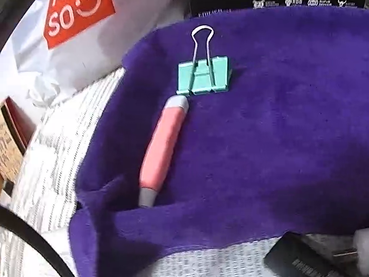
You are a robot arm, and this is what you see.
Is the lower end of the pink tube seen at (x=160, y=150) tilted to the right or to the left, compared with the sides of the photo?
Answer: Left
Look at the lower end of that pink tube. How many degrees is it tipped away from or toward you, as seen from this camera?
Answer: Toward by 34°
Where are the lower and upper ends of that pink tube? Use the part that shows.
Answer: (x=145, y=207) and (x=181, y=95)
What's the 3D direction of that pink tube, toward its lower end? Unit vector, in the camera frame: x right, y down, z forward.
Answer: [-0.22, 0.78, -0.59]
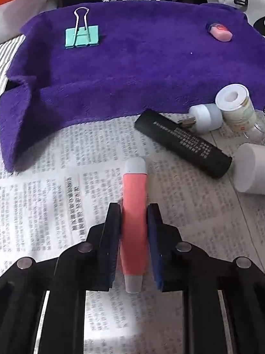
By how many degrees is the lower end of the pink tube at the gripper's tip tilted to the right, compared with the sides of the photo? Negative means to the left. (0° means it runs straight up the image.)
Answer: -1
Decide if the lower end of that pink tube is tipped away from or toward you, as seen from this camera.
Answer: Toward
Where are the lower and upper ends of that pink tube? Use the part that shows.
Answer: (x=133, y=293) and (x=135, y=157)
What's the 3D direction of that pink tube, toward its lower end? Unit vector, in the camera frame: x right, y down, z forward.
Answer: [-0.02, 0.93, -0.37]
